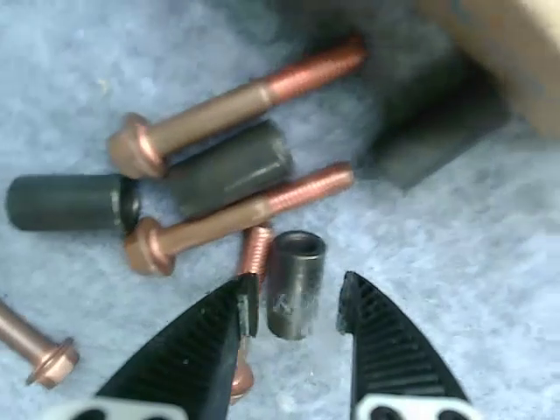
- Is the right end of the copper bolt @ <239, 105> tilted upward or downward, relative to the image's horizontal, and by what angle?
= up by 24°
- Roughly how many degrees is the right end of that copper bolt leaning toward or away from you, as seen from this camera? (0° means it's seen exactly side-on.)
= toward by 5°
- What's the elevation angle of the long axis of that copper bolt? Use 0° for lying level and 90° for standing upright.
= 6°
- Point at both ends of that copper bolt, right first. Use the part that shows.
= <364, 48> and <112, 161>
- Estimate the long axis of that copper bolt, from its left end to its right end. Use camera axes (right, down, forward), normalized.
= [0.92, -0.39, -0.09]
